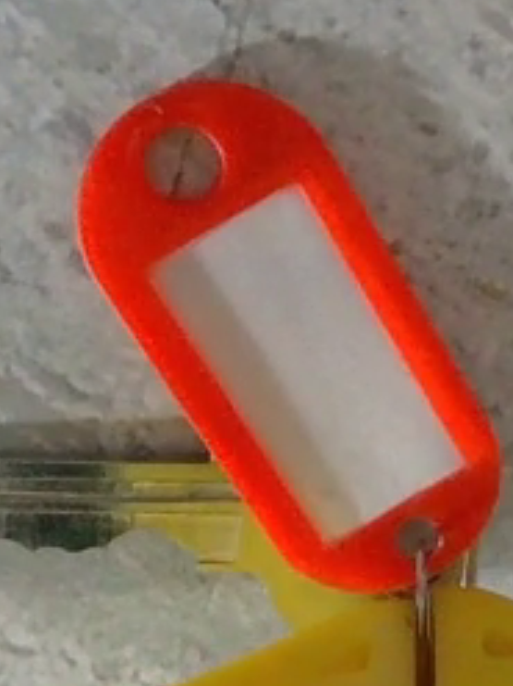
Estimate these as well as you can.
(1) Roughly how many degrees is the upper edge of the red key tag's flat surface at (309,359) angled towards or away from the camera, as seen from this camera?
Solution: 17 degrees towards
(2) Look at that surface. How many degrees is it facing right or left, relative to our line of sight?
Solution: 5 degrees right
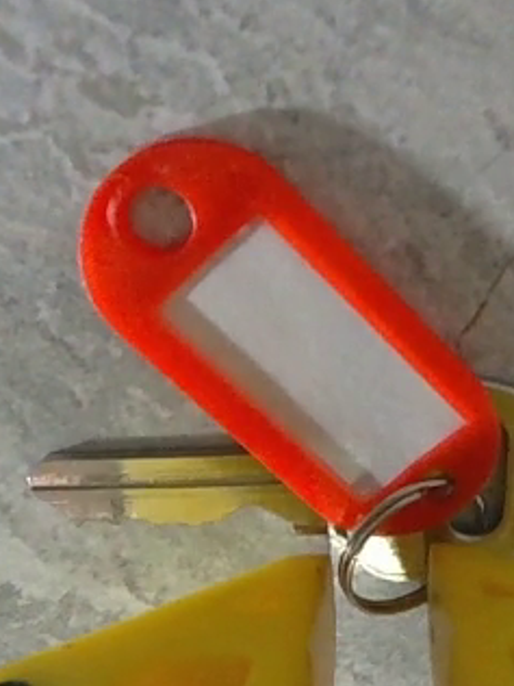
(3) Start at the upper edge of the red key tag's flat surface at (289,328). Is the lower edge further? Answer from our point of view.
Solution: yes
